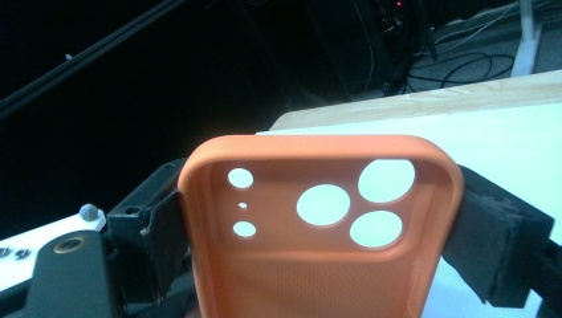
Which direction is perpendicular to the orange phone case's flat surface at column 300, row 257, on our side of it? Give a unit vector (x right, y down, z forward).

x=-0.04, y=0.34, z=-0.94

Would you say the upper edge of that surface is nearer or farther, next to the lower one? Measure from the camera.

nearer

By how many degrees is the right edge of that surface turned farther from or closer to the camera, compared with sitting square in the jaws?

2° closer

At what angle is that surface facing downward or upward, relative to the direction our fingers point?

2° down

